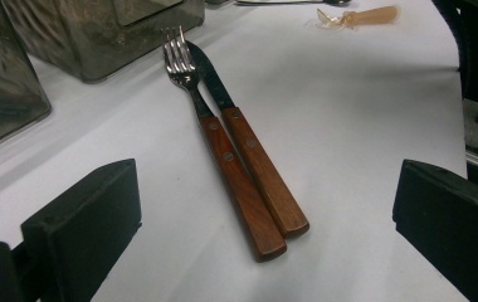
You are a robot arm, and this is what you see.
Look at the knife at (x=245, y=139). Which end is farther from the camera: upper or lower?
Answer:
Upper.
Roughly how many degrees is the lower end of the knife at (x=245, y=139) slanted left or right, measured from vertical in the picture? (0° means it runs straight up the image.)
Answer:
Right by 29°.
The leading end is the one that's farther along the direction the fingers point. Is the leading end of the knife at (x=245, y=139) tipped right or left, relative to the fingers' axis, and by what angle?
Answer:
Left by 25°.
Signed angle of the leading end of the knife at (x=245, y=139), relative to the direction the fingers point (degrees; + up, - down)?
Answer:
32
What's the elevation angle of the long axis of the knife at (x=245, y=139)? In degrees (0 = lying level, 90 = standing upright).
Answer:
3°.
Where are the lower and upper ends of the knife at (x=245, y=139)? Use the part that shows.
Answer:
(x=299, y=235) and (x=189, y=41)
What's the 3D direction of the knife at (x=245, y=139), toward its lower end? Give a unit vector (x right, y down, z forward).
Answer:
x=0.37, y=0.70, z=-0.61
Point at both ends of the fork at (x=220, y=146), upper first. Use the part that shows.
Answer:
(x=164, y=30) and (x=274, y=257)
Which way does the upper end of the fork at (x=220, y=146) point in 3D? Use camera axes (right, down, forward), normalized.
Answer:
x=-0.37, y=-0.70, z=0.61
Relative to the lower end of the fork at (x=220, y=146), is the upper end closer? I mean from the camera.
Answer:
No.
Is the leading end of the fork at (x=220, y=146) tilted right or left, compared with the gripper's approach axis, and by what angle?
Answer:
Left by 26°.
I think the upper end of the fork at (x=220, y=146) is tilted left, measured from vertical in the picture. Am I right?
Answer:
Yes.
